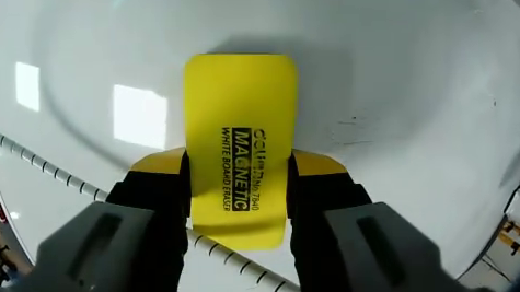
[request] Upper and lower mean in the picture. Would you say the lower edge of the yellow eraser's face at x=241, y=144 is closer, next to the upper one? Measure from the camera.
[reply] no
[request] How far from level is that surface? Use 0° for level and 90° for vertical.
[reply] 6 degrees
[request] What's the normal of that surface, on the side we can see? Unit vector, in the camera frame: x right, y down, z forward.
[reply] [0.13, 0.30, -0.95]
